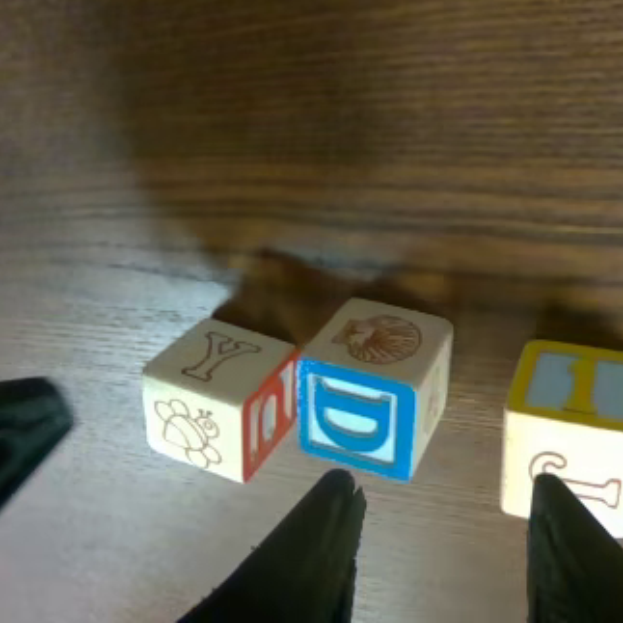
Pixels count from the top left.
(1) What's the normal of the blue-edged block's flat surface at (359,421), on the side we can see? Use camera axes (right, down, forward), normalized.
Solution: x=-0.46, y=0.44, z=-0.77
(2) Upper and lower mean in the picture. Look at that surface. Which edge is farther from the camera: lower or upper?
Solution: Lower.
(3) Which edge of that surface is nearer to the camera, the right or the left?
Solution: Right.
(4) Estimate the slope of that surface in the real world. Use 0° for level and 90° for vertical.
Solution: 2 degrees.
